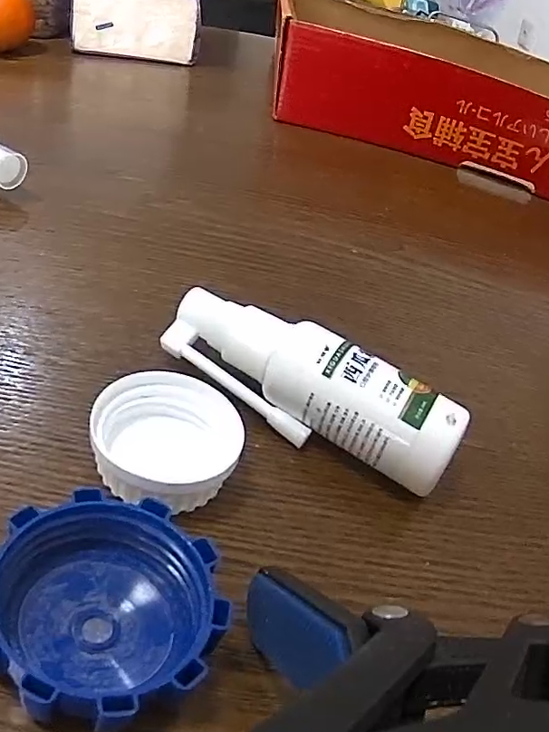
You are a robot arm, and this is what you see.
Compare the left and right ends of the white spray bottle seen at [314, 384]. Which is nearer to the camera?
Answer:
Right
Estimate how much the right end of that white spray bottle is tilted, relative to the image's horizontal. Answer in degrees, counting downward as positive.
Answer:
27
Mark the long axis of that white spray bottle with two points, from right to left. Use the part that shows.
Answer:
[453, 457] and [172, 314]
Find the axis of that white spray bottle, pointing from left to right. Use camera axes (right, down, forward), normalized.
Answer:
(0.84, 0.41, -0.35)
